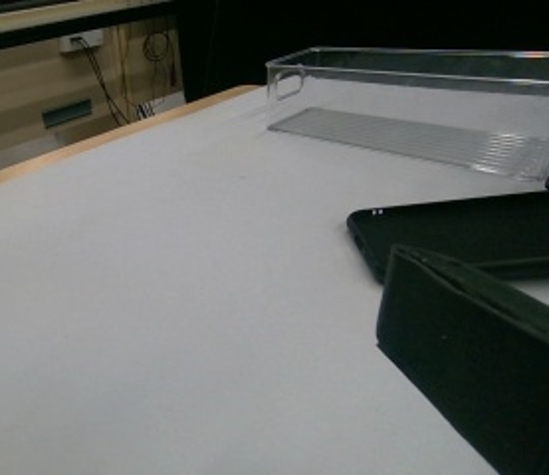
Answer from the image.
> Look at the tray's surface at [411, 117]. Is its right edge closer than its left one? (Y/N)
Y
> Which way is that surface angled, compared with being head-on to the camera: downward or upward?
downward
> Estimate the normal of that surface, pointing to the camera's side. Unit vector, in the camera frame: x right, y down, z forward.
[-0.57, 0.39, -0.72]
